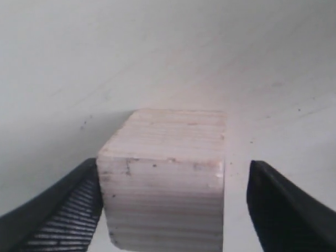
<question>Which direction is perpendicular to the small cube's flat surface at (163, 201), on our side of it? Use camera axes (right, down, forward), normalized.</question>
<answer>[-0.21, 0.44, -0.87]</answer>
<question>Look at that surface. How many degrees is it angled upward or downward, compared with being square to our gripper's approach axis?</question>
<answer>downward by 2 degrees</answer>
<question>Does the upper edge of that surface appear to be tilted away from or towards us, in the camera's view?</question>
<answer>towards us</answer>
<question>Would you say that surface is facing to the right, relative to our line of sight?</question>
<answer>no</answer>
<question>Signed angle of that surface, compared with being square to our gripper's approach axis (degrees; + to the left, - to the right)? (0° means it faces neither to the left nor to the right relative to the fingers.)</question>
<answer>11</answer>
